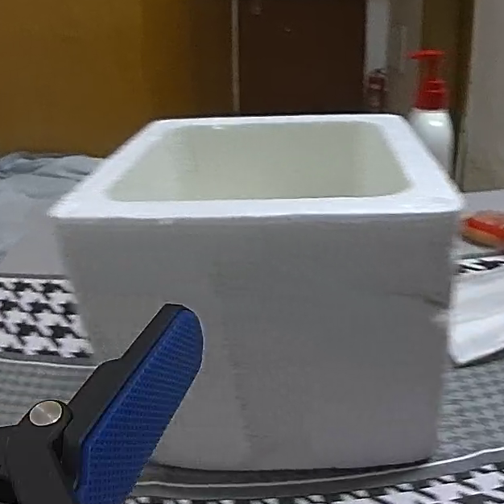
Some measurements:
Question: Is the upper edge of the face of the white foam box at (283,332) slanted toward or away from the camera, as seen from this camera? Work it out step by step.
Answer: Normal (right, down, forward): [-0.09, 0.48, -0.87]
Result: Toward

